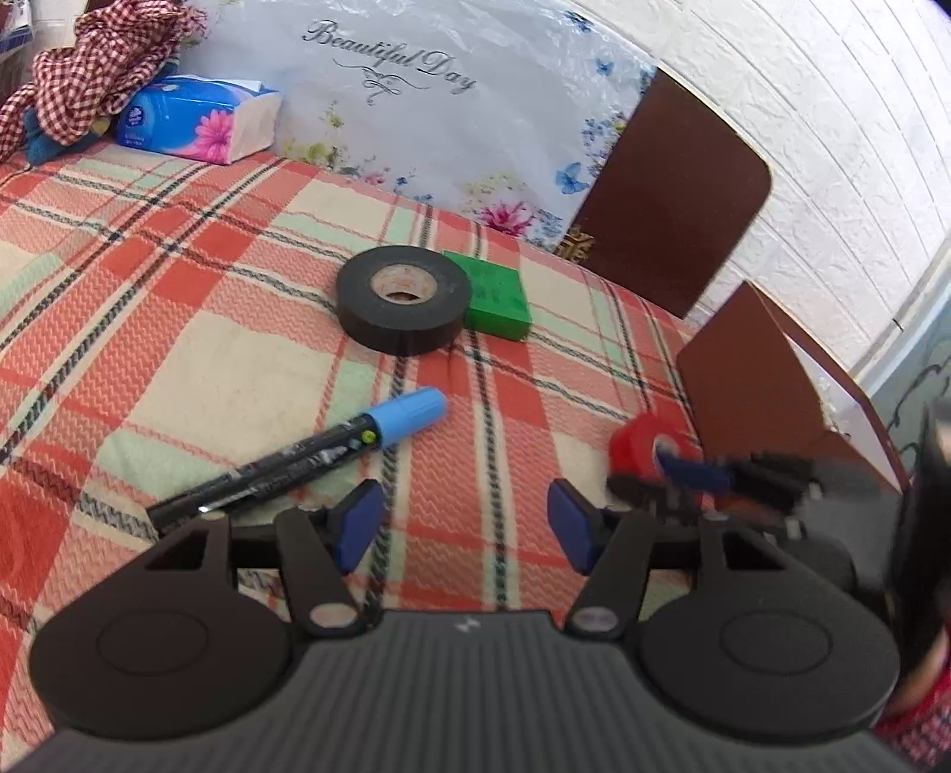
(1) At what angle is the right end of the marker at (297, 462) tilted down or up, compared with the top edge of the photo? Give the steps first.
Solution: Ends: right (444, 396); left (152, 526)
Result: up by 24°
